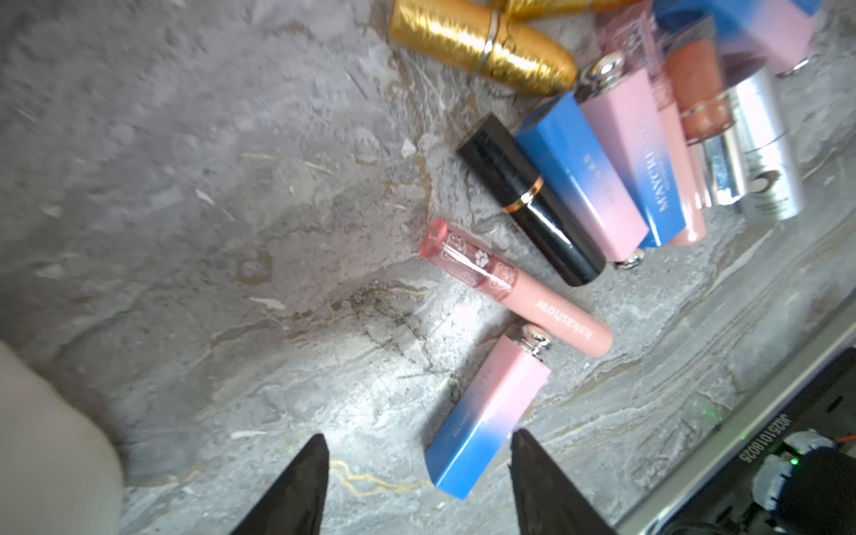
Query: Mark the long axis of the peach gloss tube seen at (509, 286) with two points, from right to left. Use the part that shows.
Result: (608, 349) and (426, 233)
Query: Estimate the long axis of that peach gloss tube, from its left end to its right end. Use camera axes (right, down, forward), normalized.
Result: x=0.83, y=0.47, z=0.29
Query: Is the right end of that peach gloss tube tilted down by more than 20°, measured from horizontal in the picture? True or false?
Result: true
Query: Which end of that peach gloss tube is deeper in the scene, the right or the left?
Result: right
